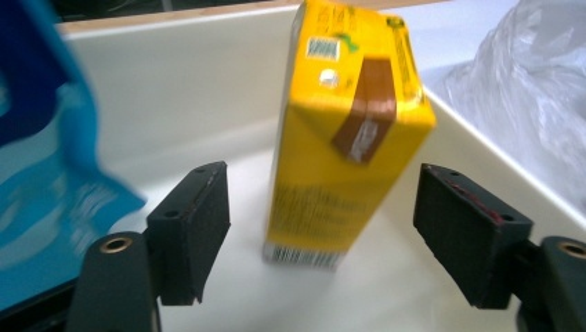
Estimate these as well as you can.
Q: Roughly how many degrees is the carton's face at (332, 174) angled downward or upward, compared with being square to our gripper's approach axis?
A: down by 31 deg
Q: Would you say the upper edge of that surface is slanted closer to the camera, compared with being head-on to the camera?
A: yep
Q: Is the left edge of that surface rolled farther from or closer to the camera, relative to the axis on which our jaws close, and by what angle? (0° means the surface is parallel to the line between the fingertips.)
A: farther by 6 deg
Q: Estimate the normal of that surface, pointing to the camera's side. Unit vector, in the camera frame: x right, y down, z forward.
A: [-0.10, 0.74, -0.66]
